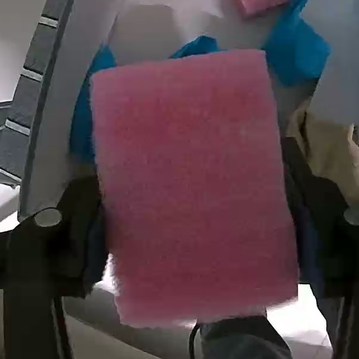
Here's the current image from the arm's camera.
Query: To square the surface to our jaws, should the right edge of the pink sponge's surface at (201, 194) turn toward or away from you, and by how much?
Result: Turn it away from me by 1 degree.
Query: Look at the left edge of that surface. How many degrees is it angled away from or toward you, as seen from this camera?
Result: 0 degrees.
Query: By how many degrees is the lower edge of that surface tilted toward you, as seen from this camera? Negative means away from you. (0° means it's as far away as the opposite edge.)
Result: -6
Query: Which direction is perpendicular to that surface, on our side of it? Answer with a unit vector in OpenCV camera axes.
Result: [-0.06, 0.07, -1.00]
